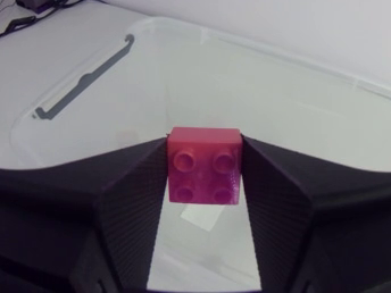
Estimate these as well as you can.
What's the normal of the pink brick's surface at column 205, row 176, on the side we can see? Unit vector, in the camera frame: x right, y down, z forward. [-0.06, 0.37, -0.93]
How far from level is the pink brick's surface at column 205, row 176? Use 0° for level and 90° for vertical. 55 deg
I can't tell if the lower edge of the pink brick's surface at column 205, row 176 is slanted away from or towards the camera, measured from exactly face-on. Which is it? away
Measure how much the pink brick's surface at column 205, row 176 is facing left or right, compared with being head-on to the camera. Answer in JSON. {"direction": "left", "degrees": 2}
